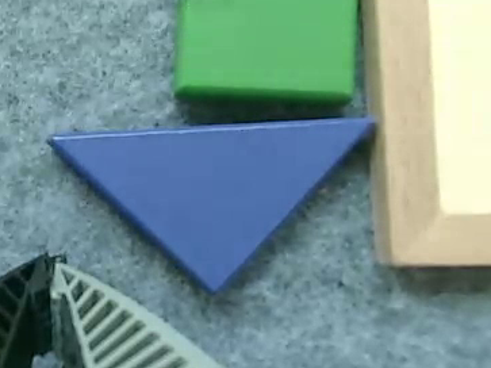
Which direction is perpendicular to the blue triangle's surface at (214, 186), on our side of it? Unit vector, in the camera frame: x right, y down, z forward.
(0.17, -0.04, -0.98)
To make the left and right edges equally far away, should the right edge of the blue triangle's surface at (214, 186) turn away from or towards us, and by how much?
Turn it 7° towards us
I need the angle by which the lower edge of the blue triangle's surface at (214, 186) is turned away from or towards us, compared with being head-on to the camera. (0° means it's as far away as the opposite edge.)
2° towards
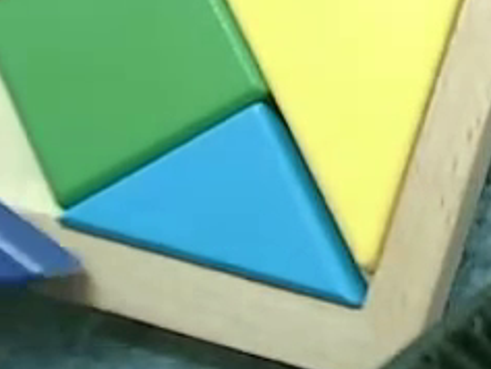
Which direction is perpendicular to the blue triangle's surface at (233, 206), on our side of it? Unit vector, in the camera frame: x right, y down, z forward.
(-0.42, -0.08, -0.91)
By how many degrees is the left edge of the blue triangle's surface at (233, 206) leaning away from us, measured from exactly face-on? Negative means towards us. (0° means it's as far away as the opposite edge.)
25
